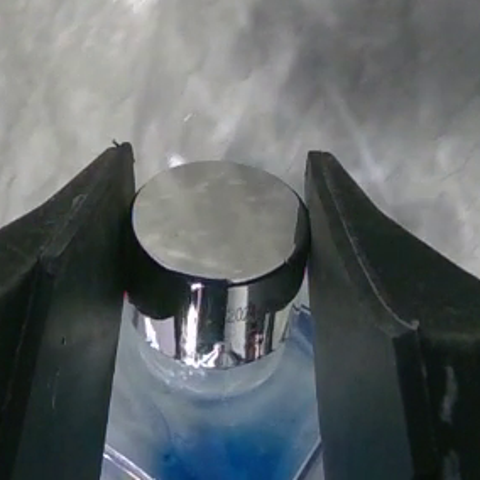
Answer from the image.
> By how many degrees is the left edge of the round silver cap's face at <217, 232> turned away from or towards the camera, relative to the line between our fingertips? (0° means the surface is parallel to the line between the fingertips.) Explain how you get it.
Normal (right, down, forward): (0.05, -0.69, -0.73)
Line between the fingertips: (1.00, 0.00, -0.02)
Result: 3 degrees towards the camera
